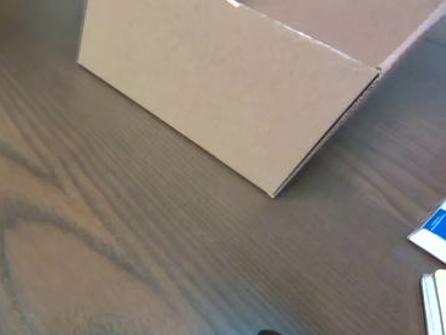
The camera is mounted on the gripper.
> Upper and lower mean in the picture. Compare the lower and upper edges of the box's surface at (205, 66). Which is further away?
The lower edge
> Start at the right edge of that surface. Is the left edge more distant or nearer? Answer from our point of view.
More distant
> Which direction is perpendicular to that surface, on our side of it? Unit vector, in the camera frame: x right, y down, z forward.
(-0.58, 0.41, -0.70)
